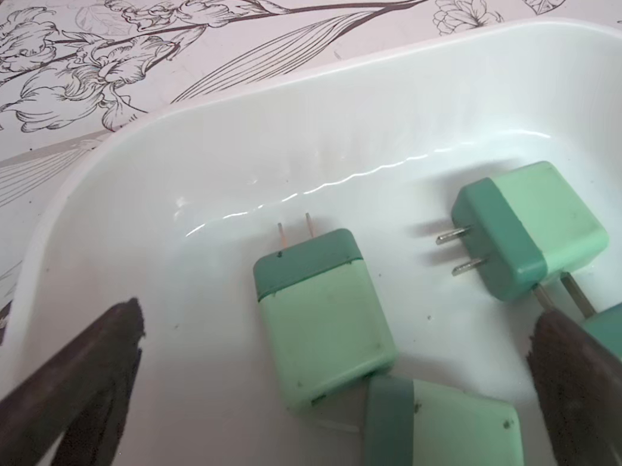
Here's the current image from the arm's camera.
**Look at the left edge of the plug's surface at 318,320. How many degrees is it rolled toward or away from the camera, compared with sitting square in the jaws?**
Away by 2°

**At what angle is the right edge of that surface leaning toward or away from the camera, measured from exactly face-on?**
Toward by 4°

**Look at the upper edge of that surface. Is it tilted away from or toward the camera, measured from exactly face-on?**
Away

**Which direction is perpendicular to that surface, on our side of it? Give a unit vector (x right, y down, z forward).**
(-0.09, -0.36, -0.93)

